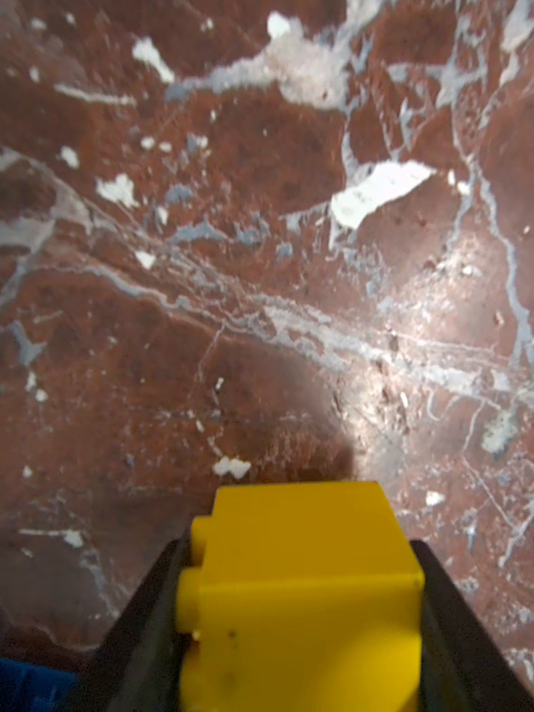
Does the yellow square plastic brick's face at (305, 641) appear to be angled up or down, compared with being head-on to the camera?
Down

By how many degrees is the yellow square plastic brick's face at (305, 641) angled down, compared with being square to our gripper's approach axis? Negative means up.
-23

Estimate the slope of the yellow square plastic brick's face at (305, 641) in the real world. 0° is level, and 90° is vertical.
5°

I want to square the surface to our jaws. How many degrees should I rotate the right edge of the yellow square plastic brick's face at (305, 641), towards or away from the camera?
Turn it towards the camera by 5°

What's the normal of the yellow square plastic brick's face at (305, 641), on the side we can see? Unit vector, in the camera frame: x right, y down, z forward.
[0.02, 0.16, -0.99]

